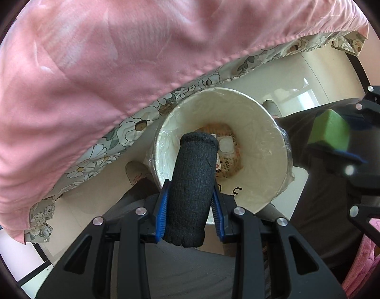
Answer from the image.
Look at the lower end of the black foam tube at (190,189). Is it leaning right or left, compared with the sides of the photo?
Left.
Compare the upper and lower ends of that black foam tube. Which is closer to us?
The lower end.
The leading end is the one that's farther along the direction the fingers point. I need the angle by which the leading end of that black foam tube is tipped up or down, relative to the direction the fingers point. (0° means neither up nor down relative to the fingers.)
48° up.
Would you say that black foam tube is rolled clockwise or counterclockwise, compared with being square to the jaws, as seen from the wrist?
Clockwise.
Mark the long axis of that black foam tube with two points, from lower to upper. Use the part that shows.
(181,246) and (199,132)
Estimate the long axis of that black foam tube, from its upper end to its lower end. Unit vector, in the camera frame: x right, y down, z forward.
[-0.16, 0.88, -0.44]
